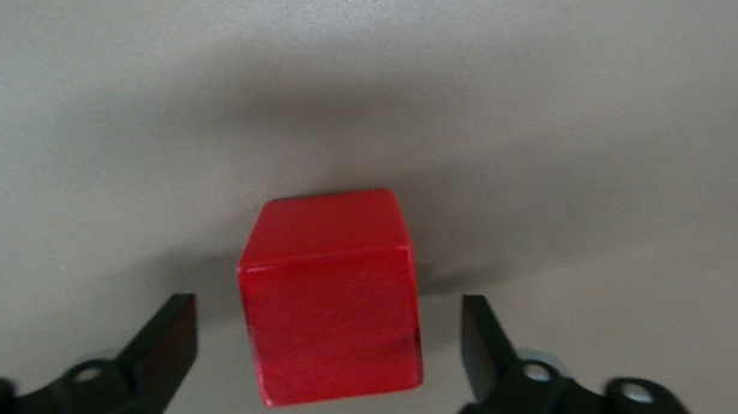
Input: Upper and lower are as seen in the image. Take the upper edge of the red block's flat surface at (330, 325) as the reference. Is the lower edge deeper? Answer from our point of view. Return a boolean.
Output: true
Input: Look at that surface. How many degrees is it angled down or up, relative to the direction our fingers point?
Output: 8 deg down
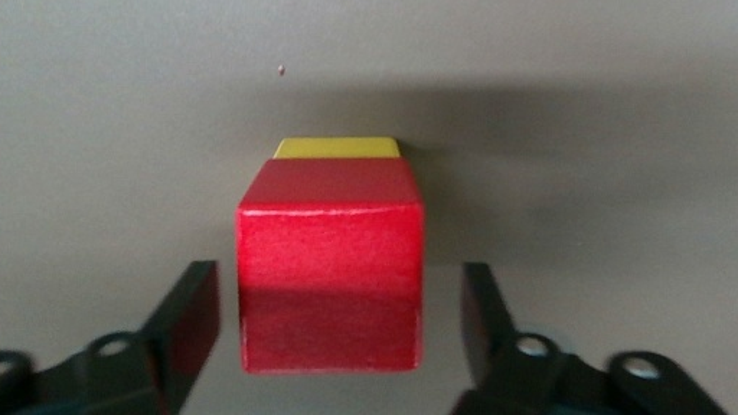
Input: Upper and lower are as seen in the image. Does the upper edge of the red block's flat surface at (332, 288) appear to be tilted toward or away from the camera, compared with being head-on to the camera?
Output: toward
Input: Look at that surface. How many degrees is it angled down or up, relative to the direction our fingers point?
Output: 1 deg down
